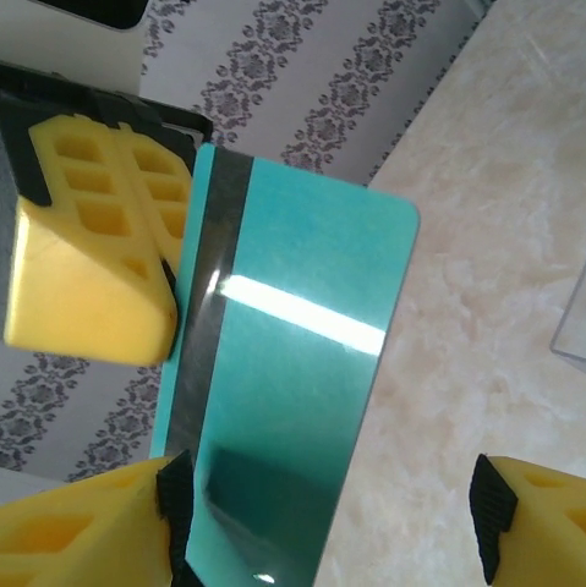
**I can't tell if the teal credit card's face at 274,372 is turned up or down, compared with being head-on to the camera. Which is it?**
Down.

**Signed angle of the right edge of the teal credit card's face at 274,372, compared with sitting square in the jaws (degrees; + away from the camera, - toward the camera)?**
-28

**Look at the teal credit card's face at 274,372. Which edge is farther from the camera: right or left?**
The left edge.

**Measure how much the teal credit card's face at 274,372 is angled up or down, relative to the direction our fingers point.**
20 degrees up.

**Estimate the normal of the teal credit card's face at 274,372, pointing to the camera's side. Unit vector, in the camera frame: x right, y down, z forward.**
(-0.53, 0.08, -0.84)

